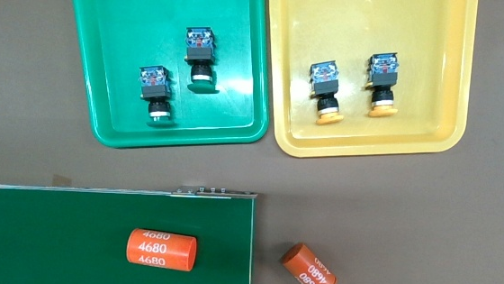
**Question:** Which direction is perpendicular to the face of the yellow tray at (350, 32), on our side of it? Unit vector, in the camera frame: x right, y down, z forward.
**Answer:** (-0.06, 0.03, -1.00)

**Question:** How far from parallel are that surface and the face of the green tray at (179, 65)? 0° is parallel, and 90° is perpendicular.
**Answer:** 1°.

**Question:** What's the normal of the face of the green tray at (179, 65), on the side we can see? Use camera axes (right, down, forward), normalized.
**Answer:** (-0.06, 0.02, -1.00)

